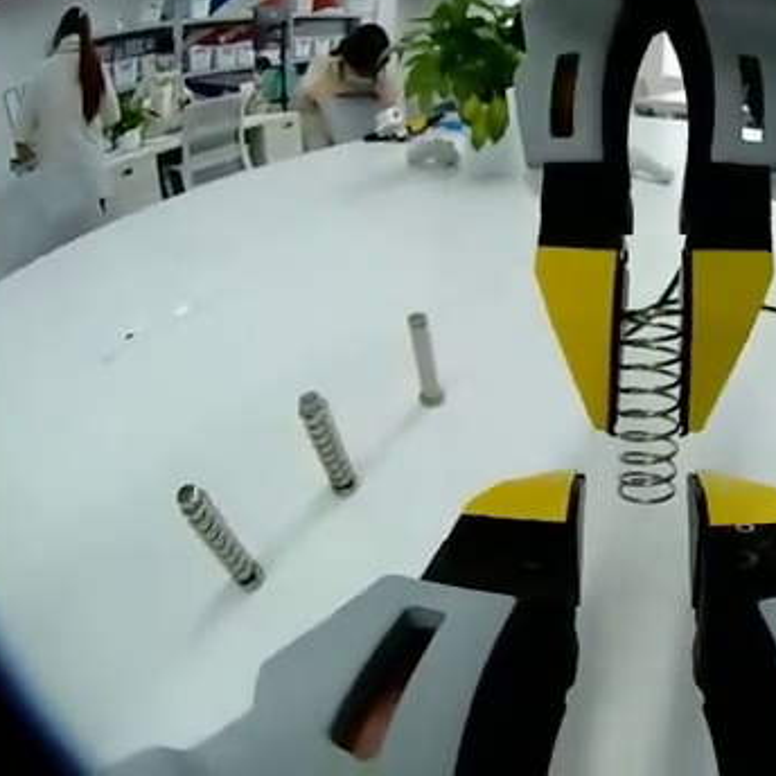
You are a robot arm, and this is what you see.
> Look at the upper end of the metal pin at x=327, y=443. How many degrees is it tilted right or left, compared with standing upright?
0 degrees
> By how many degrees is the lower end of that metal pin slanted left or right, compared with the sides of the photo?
right by 23 degrees
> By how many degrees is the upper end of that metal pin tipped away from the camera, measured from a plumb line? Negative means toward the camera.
-1
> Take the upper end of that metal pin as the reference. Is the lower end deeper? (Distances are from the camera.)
yes
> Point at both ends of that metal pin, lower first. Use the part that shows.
x=349, y=493 and x=307, y=392
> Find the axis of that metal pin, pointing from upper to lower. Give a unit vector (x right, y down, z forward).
(0.19, 0.78, 0.59)
